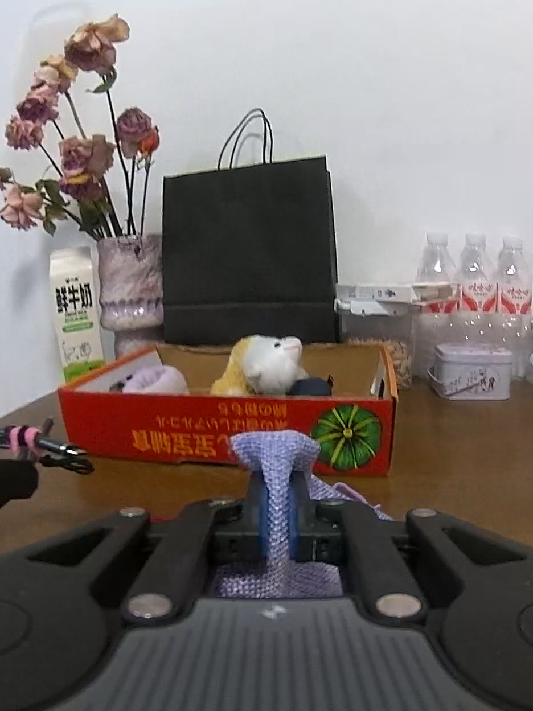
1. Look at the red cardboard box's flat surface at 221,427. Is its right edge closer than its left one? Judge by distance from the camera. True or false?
true
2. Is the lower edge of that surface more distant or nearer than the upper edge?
more distant
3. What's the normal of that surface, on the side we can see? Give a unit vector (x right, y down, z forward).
x=-0.22, y=0.26, z=-0.94
